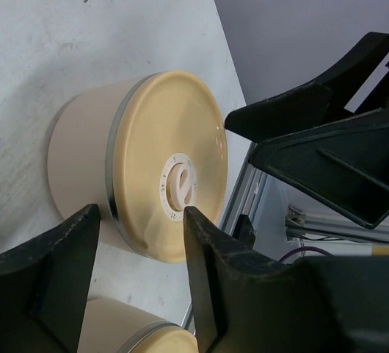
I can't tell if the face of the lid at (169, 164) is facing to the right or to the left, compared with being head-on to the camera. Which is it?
Right
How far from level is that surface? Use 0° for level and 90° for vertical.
1°
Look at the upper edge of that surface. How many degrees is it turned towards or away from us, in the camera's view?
0°
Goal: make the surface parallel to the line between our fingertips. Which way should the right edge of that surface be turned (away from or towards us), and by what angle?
Turn it towards us by 52°
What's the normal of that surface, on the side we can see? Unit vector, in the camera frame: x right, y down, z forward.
x=0.87, y=0.03, z=-0.50
